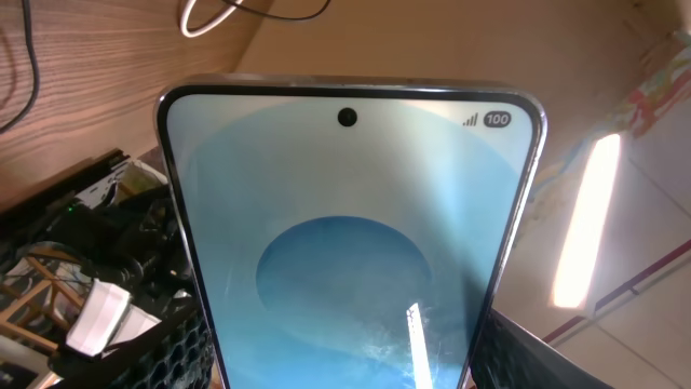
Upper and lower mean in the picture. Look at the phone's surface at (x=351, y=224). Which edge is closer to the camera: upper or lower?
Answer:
the upper edge
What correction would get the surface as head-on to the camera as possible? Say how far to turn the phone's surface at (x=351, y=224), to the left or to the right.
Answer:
turn it 1° to the right
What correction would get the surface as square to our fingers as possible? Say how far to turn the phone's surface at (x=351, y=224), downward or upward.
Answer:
0°
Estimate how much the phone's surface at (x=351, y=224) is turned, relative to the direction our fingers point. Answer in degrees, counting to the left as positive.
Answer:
1
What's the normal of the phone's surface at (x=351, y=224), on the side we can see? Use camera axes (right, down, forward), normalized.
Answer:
x=-0.03, y=0.44, z=-0.90
